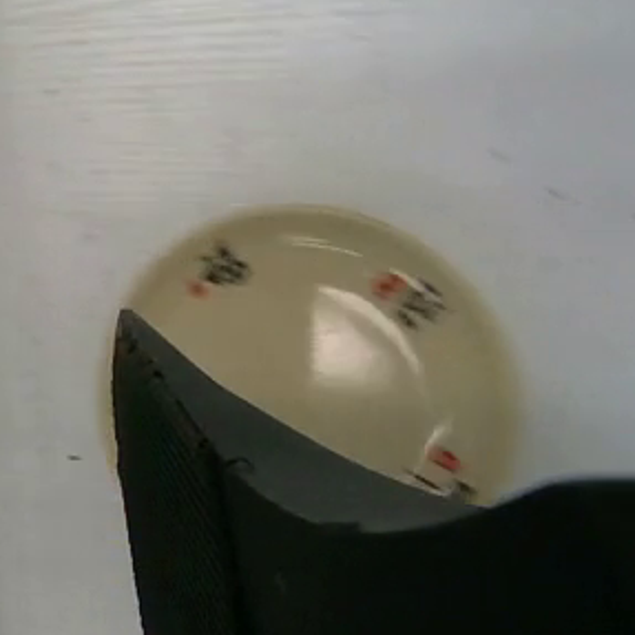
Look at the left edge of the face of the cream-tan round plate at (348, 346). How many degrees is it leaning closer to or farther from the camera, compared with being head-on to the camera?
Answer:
0°
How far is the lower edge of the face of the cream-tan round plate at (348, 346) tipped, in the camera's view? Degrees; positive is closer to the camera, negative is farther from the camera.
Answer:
-10
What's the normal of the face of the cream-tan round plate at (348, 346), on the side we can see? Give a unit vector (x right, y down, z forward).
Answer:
(-0.02, 0.14, -0.99)
